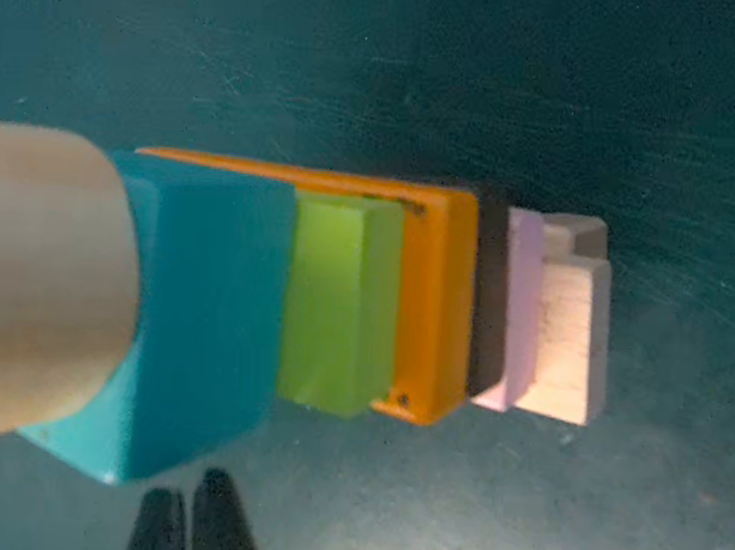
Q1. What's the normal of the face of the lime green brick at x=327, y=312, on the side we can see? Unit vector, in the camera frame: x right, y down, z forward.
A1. x=-0.34, y=0.13, z=-0.93

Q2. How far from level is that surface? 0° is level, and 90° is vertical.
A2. 7°

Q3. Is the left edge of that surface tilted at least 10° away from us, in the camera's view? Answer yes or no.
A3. yes

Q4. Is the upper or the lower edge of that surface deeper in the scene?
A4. the lower edge

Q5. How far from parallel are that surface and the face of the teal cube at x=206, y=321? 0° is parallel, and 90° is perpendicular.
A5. 81°

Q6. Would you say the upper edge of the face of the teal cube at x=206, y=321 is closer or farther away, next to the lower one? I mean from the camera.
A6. closer

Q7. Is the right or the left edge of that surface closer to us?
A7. the left edge

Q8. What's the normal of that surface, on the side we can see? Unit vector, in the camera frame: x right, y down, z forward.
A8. x=0.87, y=0.19, z=-0.45

